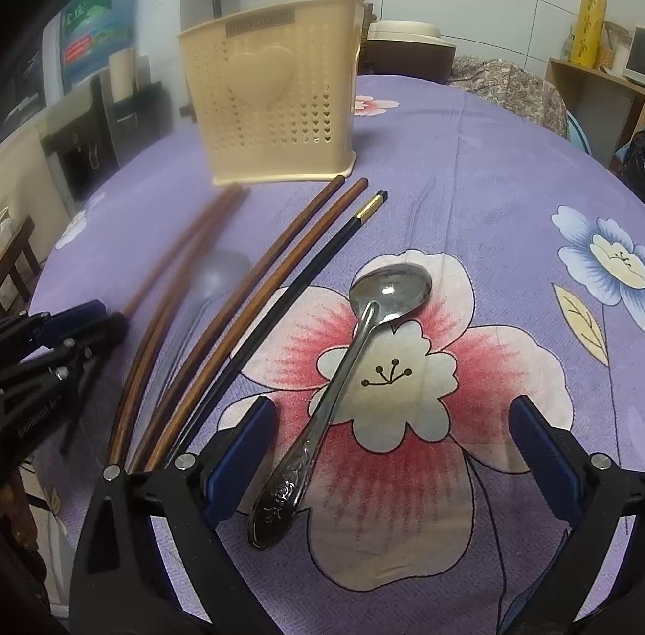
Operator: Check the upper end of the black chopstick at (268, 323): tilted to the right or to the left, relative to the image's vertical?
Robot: right
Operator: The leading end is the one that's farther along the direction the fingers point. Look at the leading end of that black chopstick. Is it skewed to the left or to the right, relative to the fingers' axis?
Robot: right
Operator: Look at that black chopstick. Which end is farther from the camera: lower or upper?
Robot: the upper end
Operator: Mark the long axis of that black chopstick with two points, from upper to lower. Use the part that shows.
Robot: (386, 192) and (169, 465)
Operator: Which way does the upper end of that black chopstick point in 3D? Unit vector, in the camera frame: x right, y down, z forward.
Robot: x=0.54, y=-0.73, z=0.42
